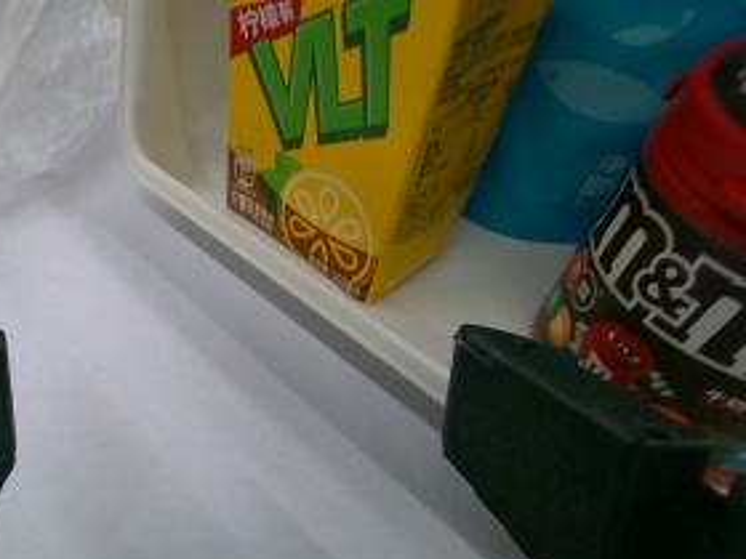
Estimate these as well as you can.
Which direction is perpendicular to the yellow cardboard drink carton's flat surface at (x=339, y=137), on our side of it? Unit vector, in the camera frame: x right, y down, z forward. (-0.60, 0.45, -0.66)
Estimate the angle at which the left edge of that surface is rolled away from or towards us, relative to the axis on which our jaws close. 51 degrees away from us
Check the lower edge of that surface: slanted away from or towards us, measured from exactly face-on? away from us
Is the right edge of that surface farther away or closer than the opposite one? closer
